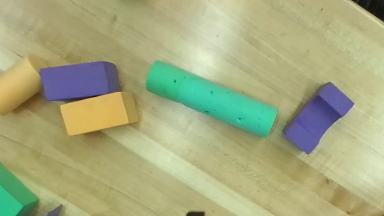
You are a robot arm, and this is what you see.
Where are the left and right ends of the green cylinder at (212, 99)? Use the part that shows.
(149, 71) and (272, 126)
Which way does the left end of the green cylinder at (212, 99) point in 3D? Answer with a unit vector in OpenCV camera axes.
x=-0.90, y=-0.39, z=0.22
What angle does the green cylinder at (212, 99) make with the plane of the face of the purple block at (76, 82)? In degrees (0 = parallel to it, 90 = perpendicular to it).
4°
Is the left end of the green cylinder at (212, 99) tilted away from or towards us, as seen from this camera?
away from us
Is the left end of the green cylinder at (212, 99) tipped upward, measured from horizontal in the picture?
yes
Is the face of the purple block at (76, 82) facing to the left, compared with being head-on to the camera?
yes
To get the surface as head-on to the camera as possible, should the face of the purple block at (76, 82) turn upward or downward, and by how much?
turn it 5° downward
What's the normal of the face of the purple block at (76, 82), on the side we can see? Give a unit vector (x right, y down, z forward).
x=-0.15, y=-0.03, z=-0.99
